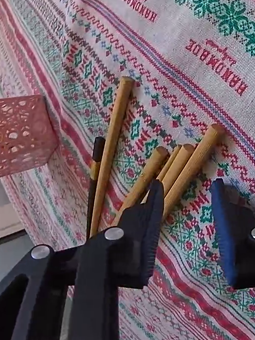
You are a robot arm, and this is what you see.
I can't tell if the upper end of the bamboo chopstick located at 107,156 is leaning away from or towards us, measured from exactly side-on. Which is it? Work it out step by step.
Ends: upper 127,76; lower 93,237
Axis, lower to upper (right, down, forward): (0.22, -0.74, -0.63)
Result: towards
